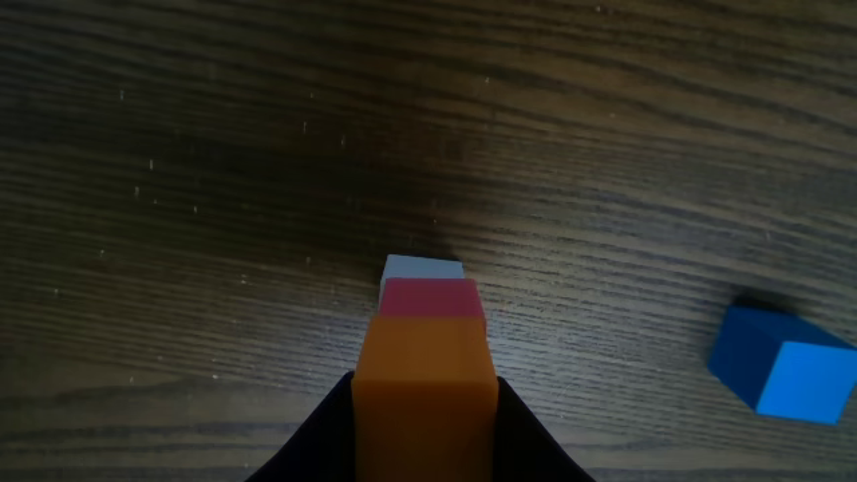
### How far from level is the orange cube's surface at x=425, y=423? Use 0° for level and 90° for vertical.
5 degrees

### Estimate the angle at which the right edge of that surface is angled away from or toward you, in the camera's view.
0 degrees

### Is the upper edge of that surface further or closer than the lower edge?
closer

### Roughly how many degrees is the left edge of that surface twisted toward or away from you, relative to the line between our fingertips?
toward me by 3 degrees

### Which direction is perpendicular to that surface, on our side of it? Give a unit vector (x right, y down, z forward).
(0.01, 0.17, -0.99)

